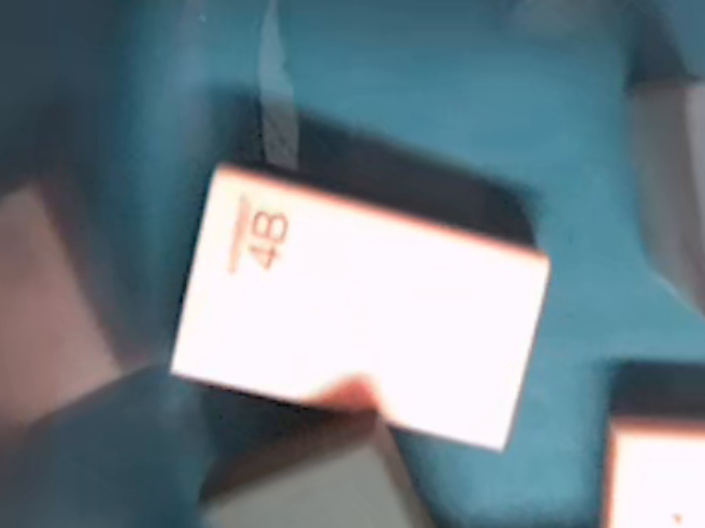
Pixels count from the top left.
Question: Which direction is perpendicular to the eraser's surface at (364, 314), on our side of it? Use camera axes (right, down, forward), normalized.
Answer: x=0.01, y=0.16, z=-0.99

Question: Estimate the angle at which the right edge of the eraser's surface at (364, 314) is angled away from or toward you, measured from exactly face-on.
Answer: 1° away.

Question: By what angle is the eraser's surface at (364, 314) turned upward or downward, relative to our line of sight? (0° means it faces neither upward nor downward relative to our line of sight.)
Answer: 11° down.

